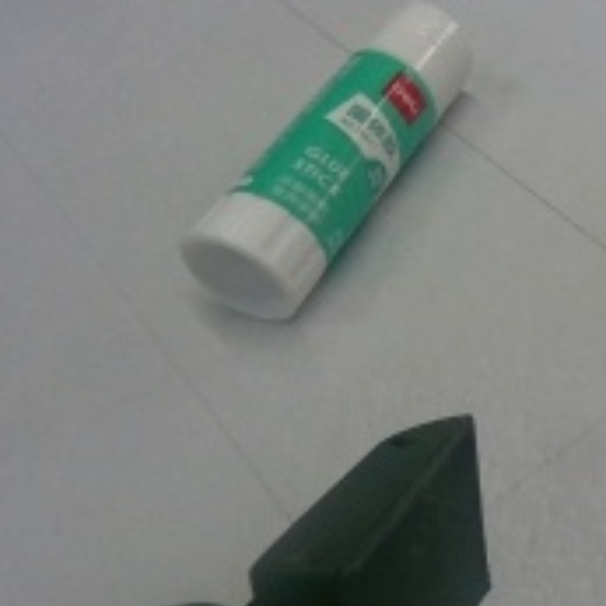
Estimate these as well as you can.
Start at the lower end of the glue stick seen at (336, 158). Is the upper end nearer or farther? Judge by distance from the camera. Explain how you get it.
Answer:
Ends: upper (449, 19); lower (221, 300)
Axis, lower to upper (right, down, forward): [0.50, -0.74, 0.45]
Result: farther
